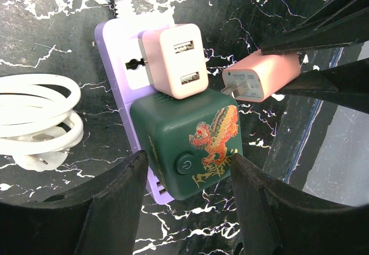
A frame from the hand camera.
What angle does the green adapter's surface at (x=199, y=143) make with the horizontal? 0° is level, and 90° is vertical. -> 5 deg
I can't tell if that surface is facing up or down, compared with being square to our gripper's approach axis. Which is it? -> up
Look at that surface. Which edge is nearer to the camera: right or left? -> the left edge
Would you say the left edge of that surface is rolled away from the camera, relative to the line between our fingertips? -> no
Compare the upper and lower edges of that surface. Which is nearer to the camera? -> the upper edge
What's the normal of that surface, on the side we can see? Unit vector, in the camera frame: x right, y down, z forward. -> (0.39, 0.32, -0.86)
